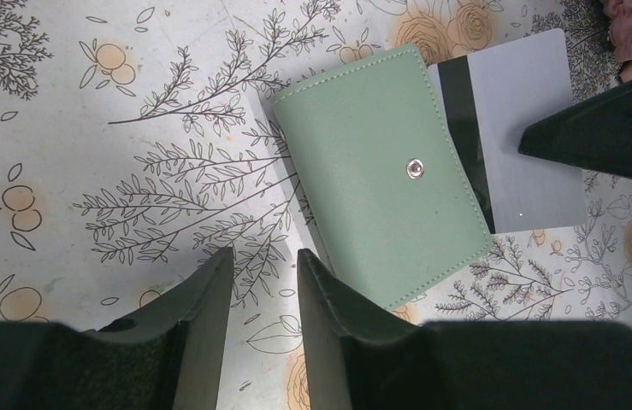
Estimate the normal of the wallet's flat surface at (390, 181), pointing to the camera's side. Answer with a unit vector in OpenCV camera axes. [0.48, -0.03, -0.88]
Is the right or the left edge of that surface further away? the right edge
